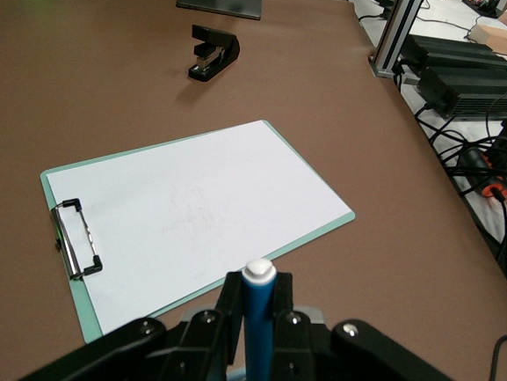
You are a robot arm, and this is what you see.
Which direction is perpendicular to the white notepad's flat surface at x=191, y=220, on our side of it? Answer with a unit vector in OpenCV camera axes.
x=0.13, y=-0.69, z=-0.71

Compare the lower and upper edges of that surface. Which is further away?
Upper

